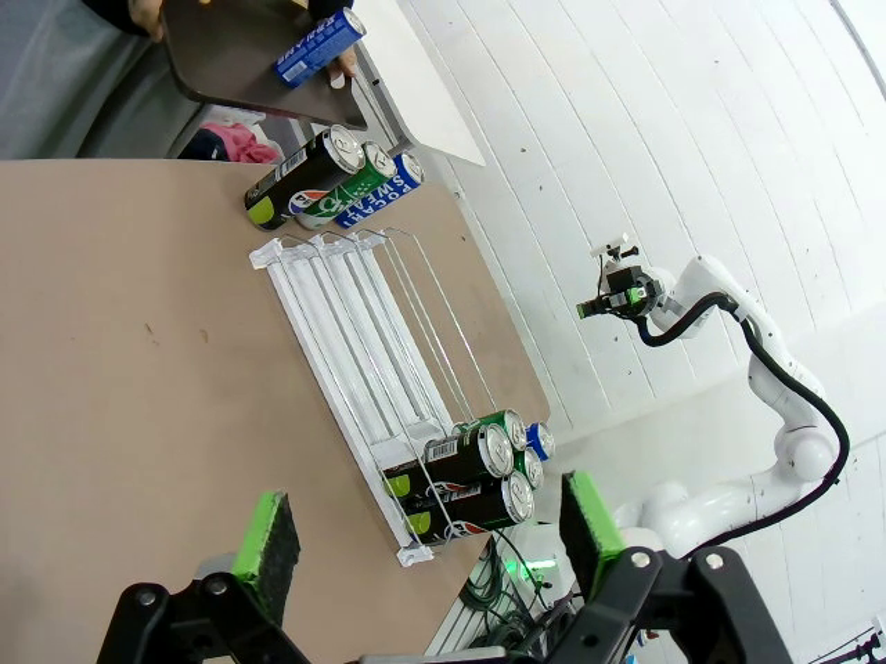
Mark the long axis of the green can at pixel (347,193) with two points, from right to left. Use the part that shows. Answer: (393,160) and (303,227)
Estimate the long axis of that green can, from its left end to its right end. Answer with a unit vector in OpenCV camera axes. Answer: [0.79, -0.38, -0.49]
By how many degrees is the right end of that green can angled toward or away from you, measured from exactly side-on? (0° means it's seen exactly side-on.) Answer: 31° toward
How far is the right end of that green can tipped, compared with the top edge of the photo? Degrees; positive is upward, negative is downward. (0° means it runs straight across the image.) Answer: 37
